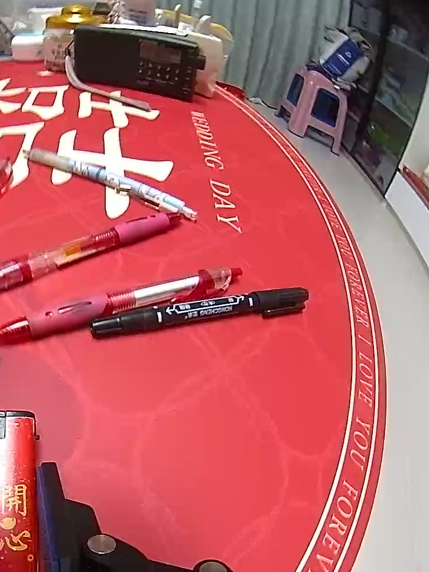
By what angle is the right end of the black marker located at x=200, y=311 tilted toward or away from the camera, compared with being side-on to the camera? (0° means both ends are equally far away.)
34 degrees away from the camera
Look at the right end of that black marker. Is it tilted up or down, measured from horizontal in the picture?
Up
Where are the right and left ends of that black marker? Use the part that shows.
x=309, y=297 and x=90, y=328
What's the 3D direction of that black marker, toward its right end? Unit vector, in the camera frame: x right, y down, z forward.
(0.83, -0.11, 0.55)
